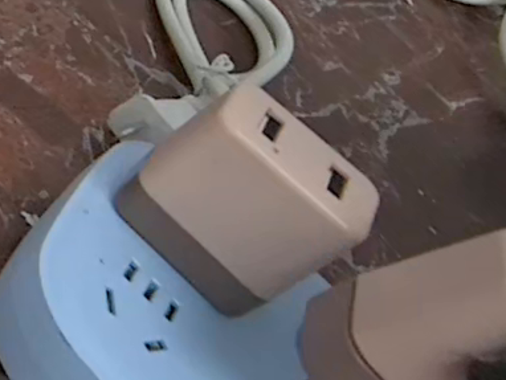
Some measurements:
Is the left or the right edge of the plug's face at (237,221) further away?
left

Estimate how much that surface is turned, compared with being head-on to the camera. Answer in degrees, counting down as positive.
31

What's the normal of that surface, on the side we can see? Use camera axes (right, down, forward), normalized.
(-0.27, 0.47, -0.84)

